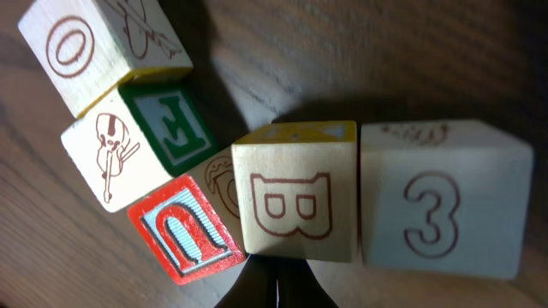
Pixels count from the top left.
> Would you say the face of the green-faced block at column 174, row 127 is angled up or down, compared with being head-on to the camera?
Up
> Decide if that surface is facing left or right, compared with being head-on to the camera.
Right
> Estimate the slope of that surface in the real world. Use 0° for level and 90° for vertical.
80°
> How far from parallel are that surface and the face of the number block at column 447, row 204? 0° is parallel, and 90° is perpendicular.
79°
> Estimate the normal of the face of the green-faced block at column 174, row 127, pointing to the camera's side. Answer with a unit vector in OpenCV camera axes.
x=0.75, y=-0.38, z=-0.54
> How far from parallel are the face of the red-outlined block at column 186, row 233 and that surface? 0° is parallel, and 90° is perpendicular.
79°
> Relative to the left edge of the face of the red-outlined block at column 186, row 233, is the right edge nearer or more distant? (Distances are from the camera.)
Nearer
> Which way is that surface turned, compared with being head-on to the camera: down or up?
Down
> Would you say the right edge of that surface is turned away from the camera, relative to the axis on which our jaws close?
No
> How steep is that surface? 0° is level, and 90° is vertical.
2°
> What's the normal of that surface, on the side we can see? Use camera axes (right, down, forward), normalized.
x=-0.29, y=0.25, z=-0.92
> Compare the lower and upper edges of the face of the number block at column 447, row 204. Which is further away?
Lower
